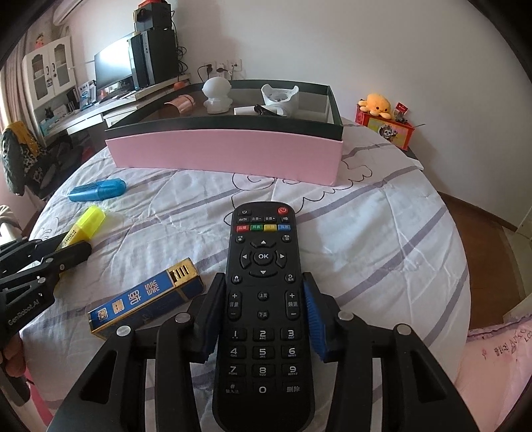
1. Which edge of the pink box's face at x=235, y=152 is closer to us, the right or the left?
right
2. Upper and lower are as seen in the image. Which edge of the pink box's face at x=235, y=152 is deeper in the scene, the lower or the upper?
lower
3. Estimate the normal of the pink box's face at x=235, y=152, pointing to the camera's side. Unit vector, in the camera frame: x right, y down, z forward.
[-0.23, 0.68, -0.70]
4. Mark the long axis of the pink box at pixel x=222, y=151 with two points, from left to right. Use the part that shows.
x=105, y=155 and x=340, y=164
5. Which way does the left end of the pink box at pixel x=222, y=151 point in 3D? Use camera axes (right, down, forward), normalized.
[-0.97, -0.15, 0.17]
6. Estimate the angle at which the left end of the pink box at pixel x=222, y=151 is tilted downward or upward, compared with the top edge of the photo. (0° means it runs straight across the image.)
2° up
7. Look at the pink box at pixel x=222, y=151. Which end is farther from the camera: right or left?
left
